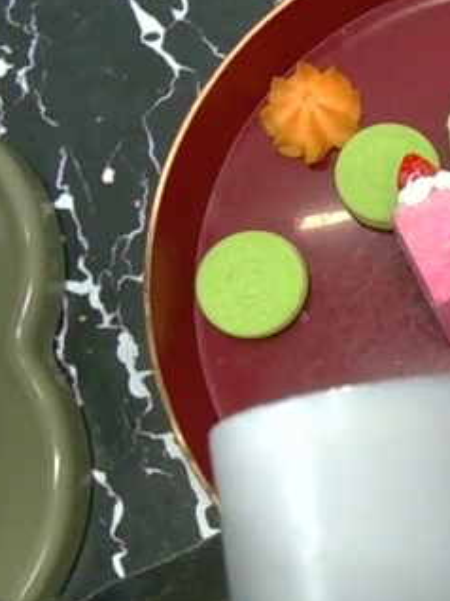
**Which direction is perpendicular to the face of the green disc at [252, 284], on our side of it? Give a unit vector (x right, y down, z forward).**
x=-0.30, y=-0.22, z=-0.93

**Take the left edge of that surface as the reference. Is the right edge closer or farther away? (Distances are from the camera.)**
closer

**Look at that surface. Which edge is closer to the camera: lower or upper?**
lower

